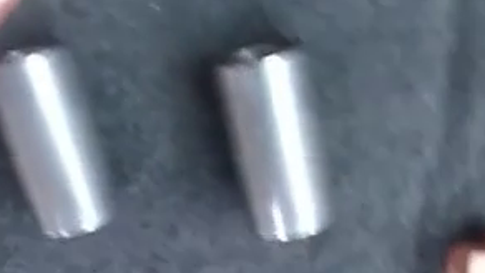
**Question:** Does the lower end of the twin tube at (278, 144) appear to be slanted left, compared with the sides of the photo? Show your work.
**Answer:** Ends: lower (295, 241); upper (261, 43)
Result: Nope.

